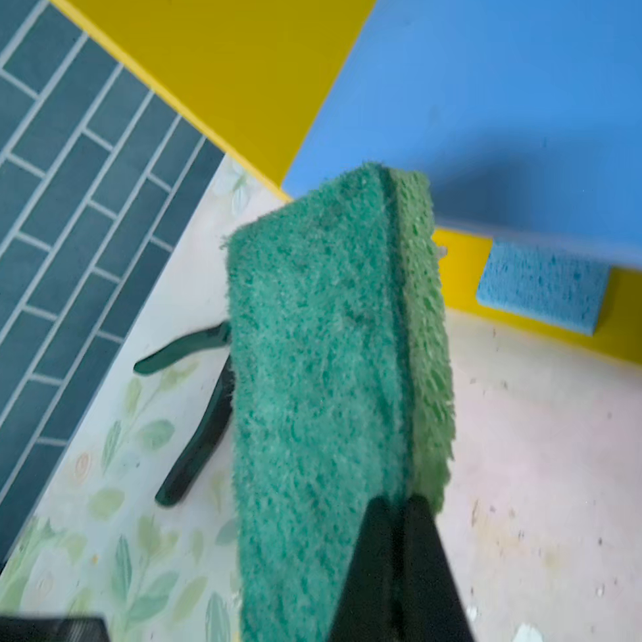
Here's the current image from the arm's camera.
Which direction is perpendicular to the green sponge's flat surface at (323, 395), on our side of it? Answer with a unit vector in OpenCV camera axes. [-0.71, -0.18, -0.67]
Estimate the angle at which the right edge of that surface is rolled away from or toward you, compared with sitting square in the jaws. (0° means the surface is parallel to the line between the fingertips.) 38 degrees toward
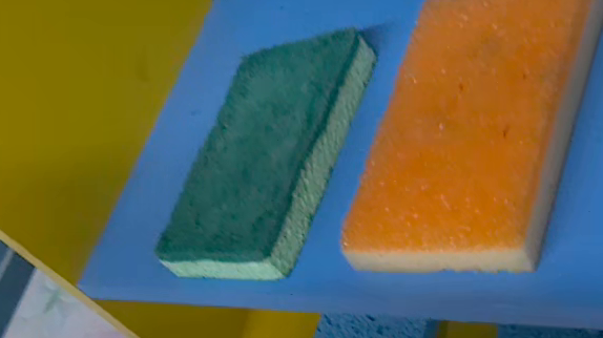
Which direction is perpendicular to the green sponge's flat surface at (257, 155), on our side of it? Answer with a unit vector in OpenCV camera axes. [-0.51, -0.62, -0.59]
